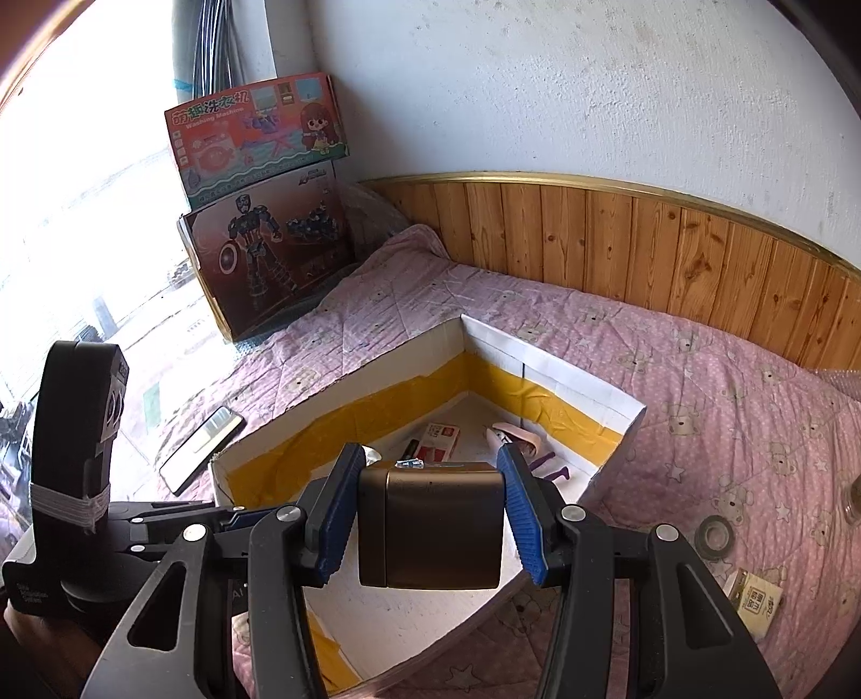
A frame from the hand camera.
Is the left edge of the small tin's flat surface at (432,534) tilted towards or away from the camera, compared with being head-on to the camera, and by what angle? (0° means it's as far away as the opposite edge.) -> 0°.
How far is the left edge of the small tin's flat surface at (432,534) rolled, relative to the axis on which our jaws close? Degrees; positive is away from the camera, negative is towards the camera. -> 0
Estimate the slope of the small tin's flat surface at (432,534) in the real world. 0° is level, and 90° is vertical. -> 35°.
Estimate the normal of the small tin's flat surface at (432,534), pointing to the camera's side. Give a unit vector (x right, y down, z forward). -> [0.00, -0.35, -0.94]
